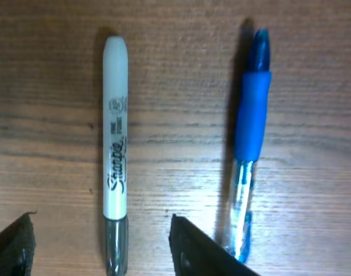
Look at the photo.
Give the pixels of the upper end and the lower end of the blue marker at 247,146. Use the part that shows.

264,29 and 230,258

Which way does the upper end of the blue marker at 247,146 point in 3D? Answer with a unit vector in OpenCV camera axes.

[0.04, -0.94, -0.34]

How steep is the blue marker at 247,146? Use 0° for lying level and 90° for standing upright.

2 degrees

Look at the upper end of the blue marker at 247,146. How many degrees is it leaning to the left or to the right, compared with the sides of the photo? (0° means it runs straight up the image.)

right by 8 degrees

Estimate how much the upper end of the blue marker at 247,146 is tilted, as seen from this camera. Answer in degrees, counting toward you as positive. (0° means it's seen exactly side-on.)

24

